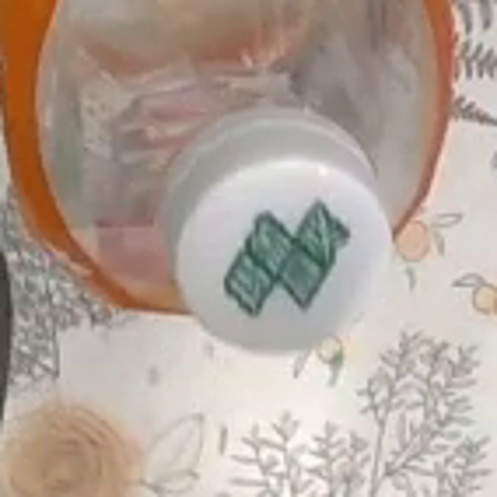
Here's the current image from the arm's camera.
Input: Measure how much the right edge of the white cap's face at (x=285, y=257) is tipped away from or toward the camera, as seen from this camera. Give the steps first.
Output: Normal (right, down, forward): (0.08, 0.44, -0.89)
Result: 6° away.
